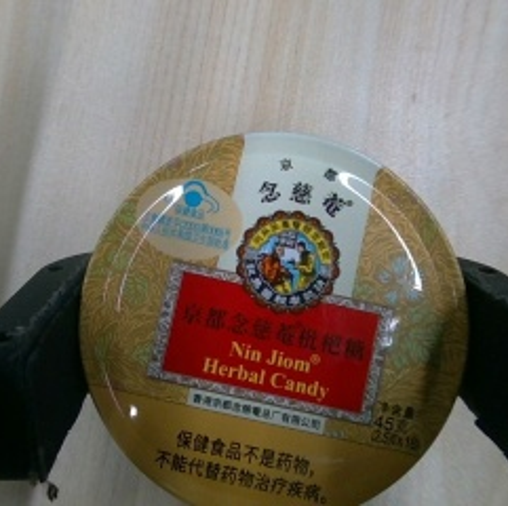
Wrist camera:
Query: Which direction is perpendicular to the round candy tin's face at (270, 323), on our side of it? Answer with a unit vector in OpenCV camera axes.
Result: x=0.03, y=-0.01, z=-1.00
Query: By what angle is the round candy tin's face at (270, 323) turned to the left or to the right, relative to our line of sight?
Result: 4° to the right
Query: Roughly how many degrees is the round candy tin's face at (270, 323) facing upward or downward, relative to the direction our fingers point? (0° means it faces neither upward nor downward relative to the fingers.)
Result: 18° upward
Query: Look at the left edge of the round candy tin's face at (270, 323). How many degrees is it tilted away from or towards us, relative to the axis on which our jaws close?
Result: 2° away from us
